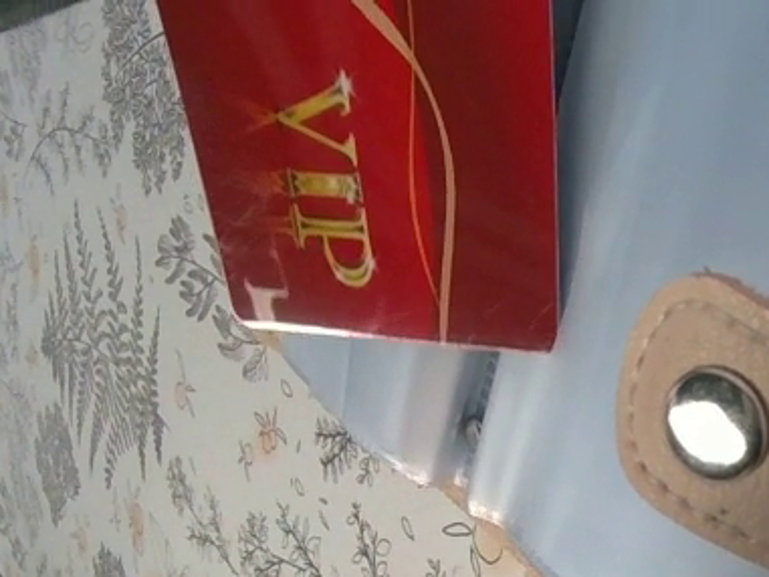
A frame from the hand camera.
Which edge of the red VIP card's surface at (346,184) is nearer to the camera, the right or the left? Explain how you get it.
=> Normal (right, down, forward): (-0.46, 0.34, -0.82)
Result: right
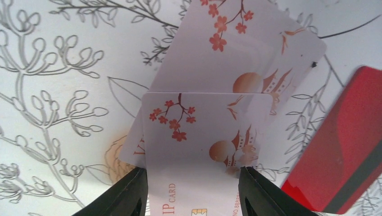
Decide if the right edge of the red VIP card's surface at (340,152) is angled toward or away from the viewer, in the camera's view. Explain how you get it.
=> Normal (right, down, forward): (0.07, 0.43, -0.90)
Result: away
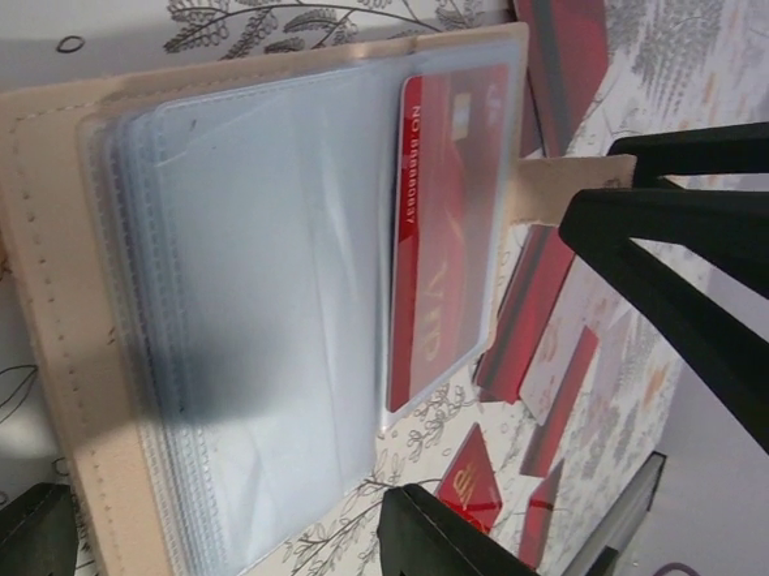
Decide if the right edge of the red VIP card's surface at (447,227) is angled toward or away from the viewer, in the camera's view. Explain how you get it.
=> Normal (right, down, forward): (0.85, 0.21, -0.48)
Result: away
